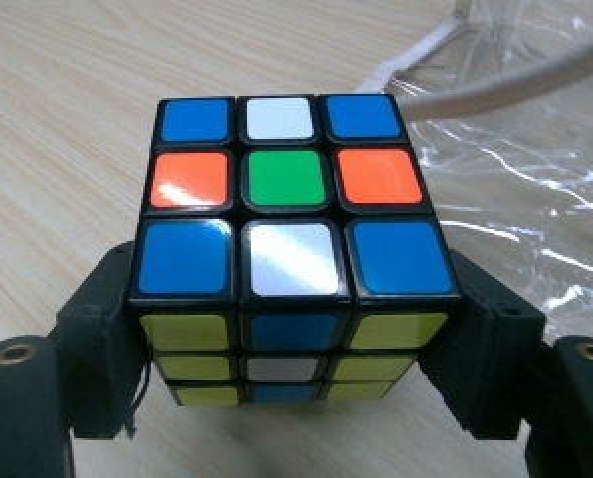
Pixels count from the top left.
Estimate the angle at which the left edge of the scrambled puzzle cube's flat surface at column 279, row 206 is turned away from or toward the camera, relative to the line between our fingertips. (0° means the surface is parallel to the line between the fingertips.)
4 deg away from the camera.
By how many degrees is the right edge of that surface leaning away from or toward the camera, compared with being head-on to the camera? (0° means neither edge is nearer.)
1 deg away from the camera.
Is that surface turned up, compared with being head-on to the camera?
Yes.
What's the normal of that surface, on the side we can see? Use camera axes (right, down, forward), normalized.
[0.05, -0.51, -0.86]
